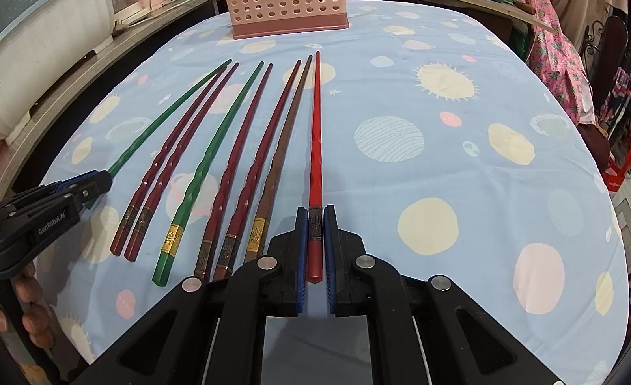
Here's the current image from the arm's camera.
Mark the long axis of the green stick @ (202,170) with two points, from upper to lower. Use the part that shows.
(262,62) and (157,285)
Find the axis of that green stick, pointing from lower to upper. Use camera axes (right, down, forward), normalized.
(0.11, -0.83, 0.54)
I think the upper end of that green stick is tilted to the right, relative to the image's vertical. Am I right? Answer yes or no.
yes
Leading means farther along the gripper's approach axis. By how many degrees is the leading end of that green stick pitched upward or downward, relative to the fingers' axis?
33° up
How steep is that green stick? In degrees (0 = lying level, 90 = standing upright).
0°
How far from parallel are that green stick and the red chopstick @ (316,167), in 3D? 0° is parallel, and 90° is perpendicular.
6°
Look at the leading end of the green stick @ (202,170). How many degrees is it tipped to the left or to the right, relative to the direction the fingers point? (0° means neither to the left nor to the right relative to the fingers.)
8° right
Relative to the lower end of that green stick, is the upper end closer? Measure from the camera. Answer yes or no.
no
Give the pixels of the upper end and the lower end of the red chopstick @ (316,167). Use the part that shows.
(317,51) and (314,283)
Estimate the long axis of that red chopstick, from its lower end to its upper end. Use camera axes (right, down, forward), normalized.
(0.01, -0.83, 0.56)
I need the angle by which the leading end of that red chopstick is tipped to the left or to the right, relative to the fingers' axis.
1° right
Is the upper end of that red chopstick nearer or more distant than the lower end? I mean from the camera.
more distant
